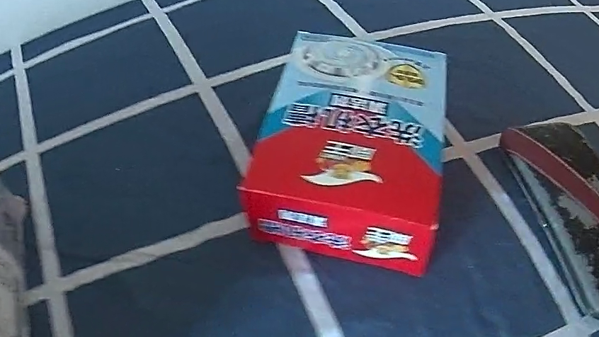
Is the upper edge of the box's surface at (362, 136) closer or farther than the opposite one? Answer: farther
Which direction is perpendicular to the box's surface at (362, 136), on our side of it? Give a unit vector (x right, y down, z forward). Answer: x=-0.05, y=-0.64, z=-0.77
